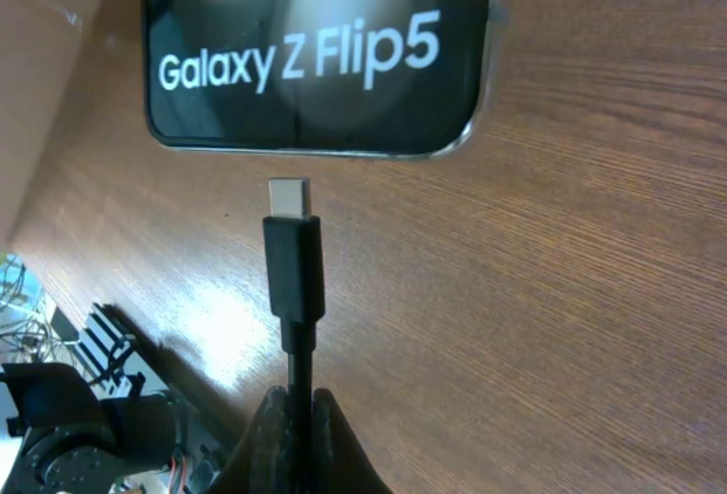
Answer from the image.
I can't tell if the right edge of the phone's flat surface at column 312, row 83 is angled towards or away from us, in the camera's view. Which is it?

Towards

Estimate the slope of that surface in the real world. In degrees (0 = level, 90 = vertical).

20 degrees

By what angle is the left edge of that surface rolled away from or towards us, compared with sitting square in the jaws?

Away by 36 degrees

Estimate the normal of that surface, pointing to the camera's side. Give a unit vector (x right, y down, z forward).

[-0.49, 0.15, -0.86]

